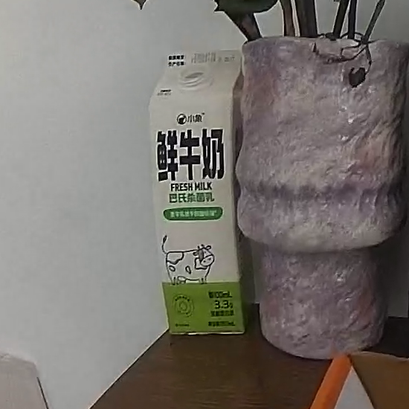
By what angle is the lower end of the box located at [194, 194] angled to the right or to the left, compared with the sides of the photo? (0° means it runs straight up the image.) Right by 2 deg
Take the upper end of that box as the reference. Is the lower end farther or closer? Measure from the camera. Farther
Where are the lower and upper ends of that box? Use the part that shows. [206, 337] and [196, 52]
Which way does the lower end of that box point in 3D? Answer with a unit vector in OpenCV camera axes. x=0.06, y=0.97, z=0.21
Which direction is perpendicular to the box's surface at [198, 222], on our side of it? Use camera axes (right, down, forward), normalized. x=-0.25, y=0.23, z=-0.94
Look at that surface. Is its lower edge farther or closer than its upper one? Farther
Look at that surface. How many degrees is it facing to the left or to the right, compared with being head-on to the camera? Left by 15 deg
